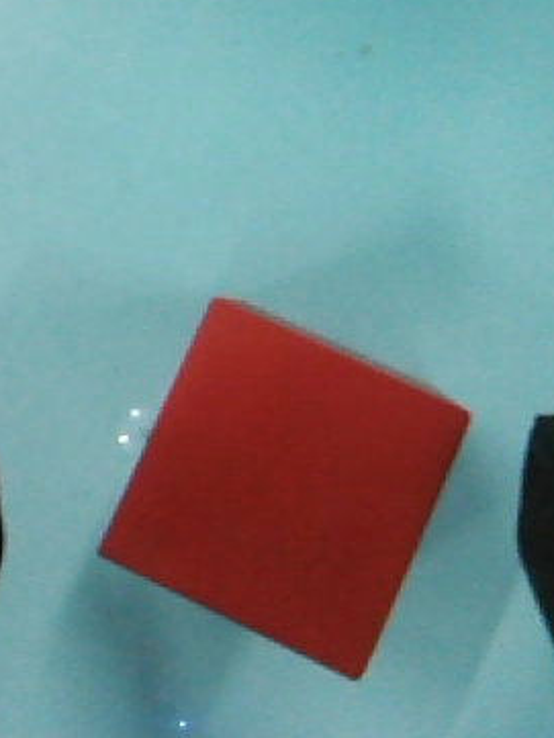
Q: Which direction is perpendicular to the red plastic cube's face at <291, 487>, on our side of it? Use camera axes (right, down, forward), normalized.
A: (-0.04, -0.01, -1.00)
